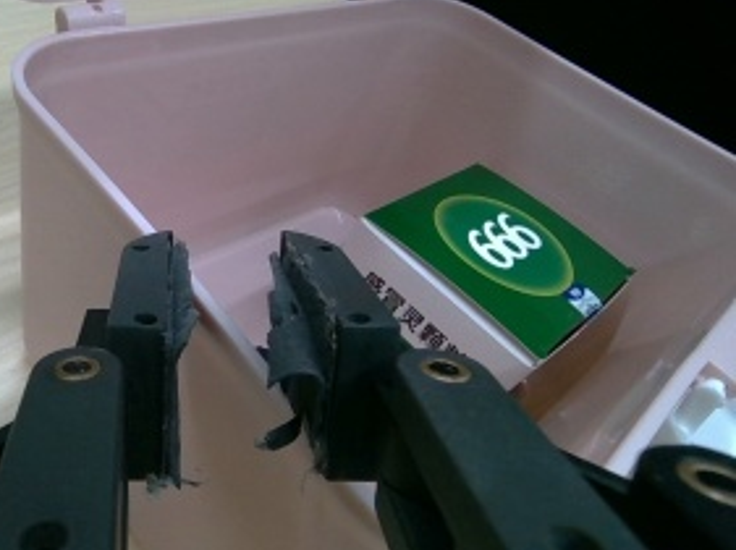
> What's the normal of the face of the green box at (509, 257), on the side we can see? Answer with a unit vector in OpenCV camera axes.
(0.38, -0.65, -0.66)
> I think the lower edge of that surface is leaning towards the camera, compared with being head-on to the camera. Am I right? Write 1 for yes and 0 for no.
1
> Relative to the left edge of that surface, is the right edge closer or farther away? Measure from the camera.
Farther away.
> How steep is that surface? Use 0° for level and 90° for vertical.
3 degrees.
